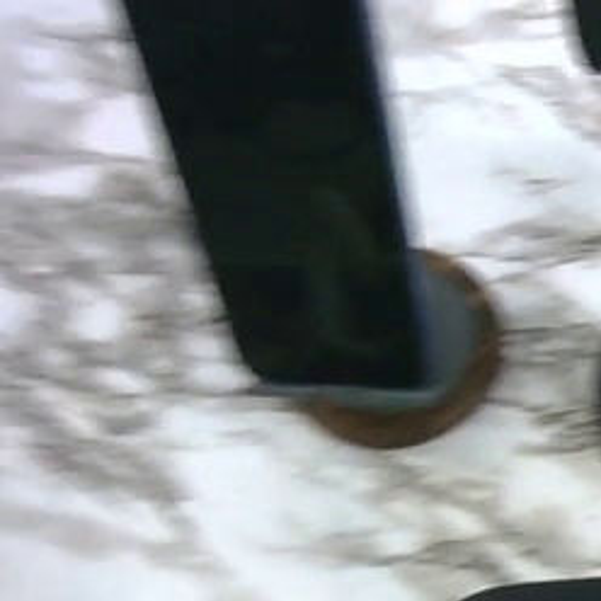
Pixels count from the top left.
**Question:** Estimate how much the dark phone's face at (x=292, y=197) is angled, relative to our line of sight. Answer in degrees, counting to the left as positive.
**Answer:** 23

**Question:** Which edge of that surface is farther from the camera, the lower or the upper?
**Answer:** Lower

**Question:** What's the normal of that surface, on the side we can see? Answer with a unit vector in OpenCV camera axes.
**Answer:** (-0.35, 0.44, -0.83)

